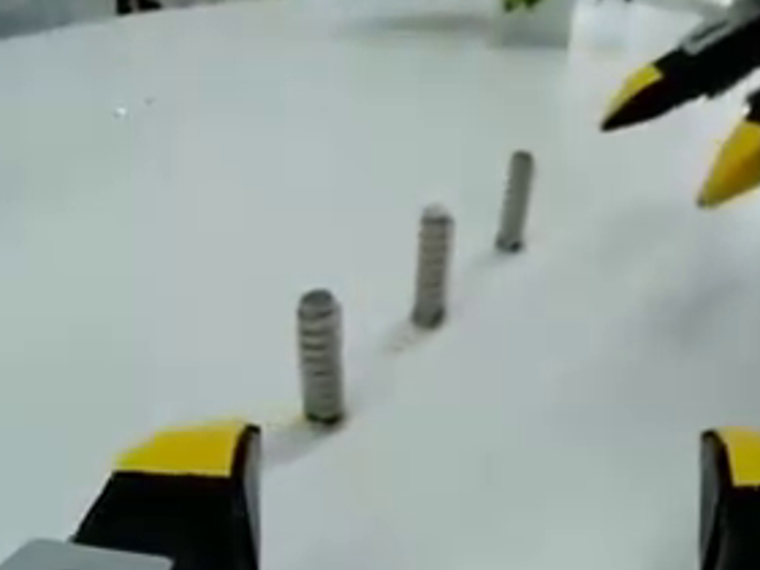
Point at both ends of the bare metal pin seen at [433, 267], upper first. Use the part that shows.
[438, 207] and [429, 327]

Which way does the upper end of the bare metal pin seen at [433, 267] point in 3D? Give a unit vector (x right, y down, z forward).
x=0.01, y=-0.81, z=-0.59

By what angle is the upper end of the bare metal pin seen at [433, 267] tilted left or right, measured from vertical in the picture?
right by 4 degrees

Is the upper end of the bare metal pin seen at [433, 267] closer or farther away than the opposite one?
closer

